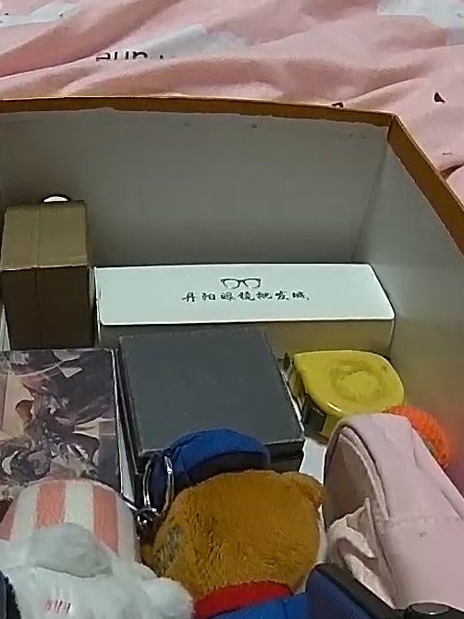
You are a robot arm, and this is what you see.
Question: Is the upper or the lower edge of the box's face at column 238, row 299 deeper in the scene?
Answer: upper

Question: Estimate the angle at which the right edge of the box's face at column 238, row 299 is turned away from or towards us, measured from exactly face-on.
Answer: 9° away

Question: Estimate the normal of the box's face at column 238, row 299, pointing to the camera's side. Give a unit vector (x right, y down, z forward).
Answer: [0.09, -0.78, -0.62]

